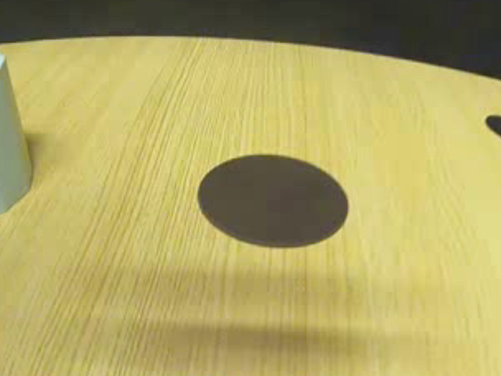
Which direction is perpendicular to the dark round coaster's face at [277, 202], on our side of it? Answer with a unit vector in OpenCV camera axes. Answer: (0.07, -0.78, -0.63)
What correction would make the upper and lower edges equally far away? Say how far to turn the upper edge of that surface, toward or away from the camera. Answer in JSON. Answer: {"turn": "toward", "degrees": 49}
